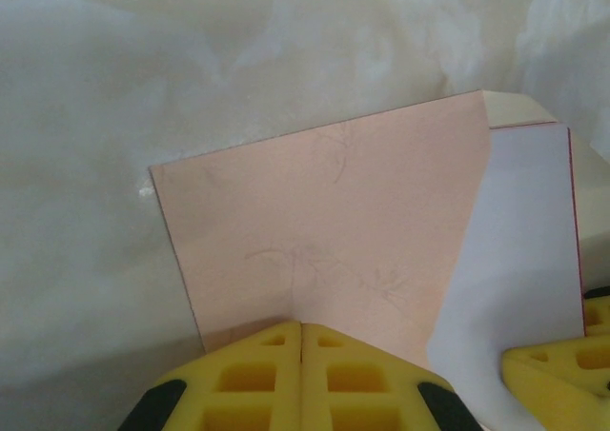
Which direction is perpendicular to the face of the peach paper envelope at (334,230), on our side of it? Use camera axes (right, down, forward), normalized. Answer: (0.52, 0.07, -0.85)
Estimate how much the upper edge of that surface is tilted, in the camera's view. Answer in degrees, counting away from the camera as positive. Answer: -7
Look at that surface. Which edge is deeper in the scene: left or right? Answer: the right edge
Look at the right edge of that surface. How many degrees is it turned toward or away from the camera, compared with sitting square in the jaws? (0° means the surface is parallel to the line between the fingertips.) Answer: away from the camera by 31 degrees
